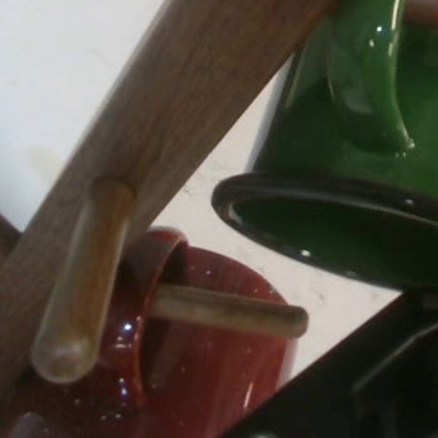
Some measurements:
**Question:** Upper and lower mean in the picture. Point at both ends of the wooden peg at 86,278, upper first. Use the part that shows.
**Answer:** 115,180 and 56,382

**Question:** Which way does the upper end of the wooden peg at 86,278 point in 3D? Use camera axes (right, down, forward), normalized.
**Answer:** (0.00, -0.48, 0.88)

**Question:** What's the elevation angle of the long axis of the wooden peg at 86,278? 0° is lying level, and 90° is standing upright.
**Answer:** 28 degrees

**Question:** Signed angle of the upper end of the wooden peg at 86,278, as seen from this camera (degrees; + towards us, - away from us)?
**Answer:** -58

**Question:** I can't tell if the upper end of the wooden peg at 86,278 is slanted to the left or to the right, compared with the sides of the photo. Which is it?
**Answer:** to the right

